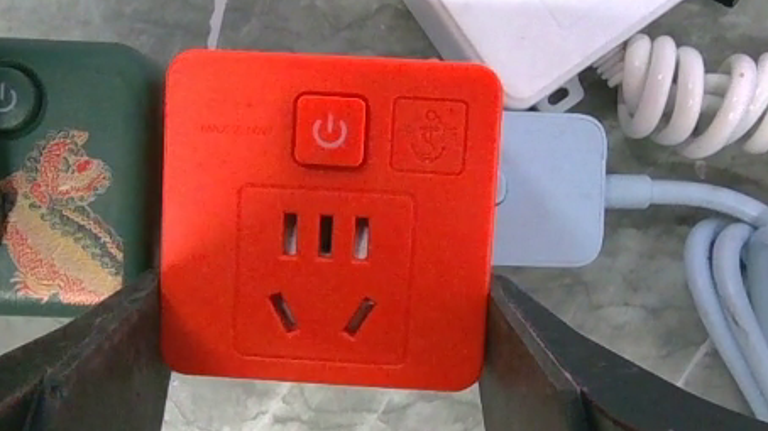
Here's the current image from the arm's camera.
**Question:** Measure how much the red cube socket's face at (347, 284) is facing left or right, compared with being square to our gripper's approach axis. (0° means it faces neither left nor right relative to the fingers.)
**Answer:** 3° left

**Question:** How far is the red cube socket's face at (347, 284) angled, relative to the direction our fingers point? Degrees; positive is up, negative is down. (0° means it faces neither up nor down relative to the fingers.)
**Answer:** 45

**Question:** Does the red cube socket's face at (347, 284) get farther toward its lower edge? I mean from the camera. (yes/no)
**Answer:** yes

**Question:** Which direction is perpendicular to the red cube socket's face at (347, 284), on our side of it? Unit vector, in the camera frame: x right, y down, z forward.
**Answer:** (-0.01, 0.10, -0.99)

